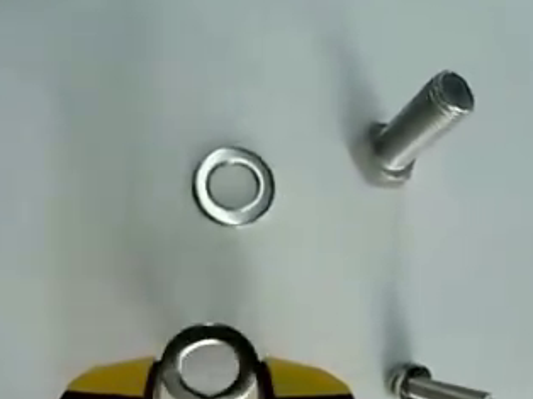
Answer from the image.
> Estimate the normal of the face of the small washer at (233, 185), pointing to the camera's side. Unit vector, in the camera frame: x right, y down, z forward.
(0.19, -0.29, -0.94)
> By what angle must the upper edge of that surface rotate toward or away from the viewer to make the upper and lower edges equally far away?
Turn it toward the viewer by 19°
